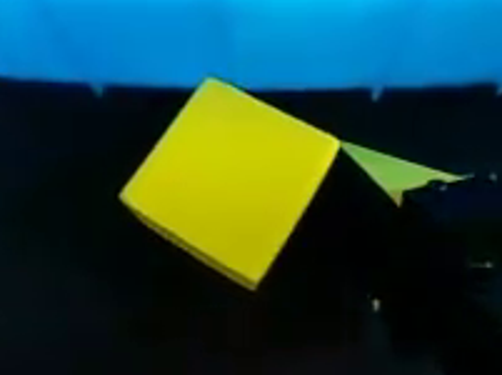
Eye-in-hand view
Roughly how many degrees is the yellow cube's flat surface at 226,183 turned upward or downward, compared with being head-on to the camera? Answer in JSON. {"direction": "up", "degrees": 13}
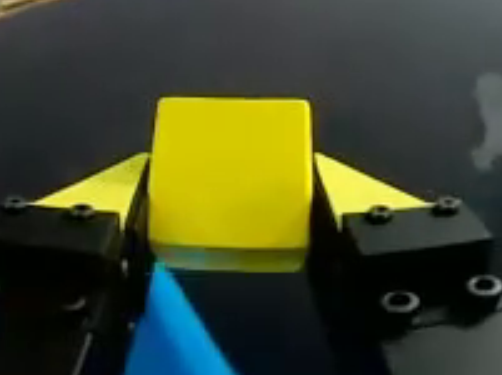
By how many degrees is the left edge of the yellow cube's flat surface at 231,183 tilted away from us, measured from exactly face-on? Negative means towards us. 3
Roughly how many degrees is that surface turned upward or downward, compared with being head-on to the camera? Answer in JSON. {"direction": "up", "degrees": 14}
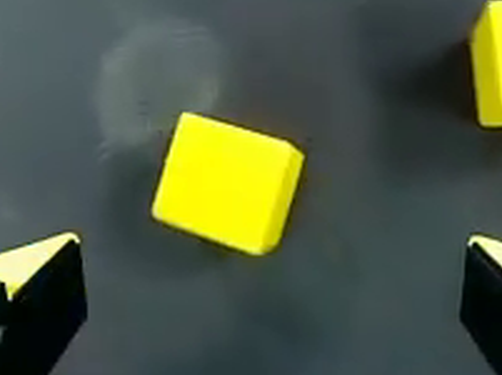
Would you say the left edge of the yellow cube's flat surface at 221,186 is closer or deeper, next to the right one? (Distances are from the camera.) deeper
